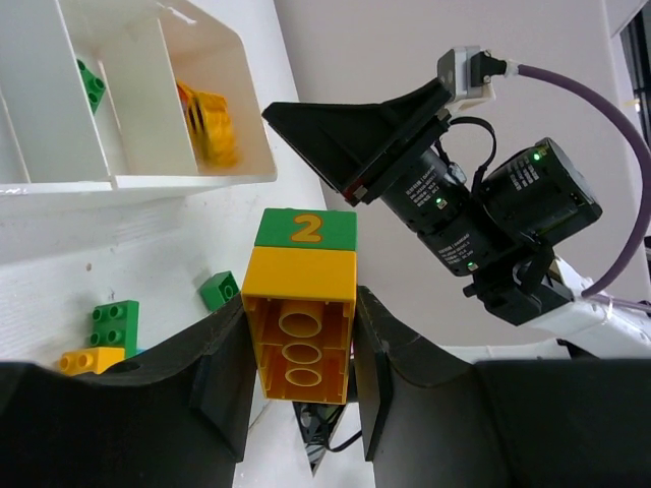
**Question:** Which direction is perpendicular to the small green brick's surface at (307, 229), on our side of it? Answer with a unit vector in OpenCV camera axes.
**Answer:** [0.03, -0.75, -0.66]

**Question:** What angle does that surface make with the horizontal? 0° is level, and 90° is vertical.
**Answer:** 66 degrees

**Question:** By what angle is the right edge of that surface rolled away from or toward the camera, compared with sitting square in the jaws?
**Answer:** away by 2 degrees

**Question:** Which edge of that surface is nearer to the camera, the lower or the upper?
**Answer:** lower

